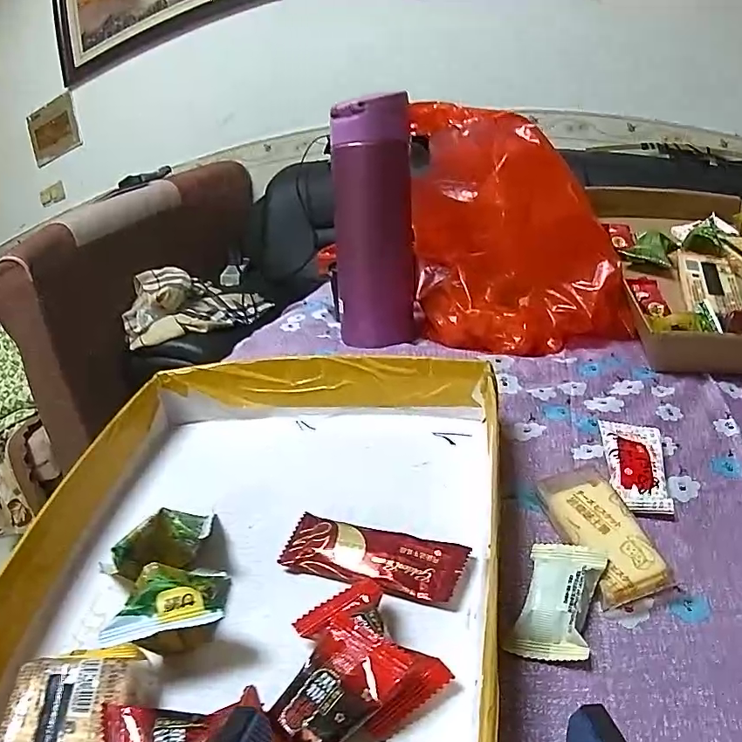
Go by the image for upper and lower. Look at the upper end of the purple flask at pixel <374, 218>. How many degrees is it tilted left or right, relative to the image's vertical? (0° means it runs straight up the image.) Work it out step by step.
Ends: upper <370, 92>; lower <379, 348>
Result: 2° left
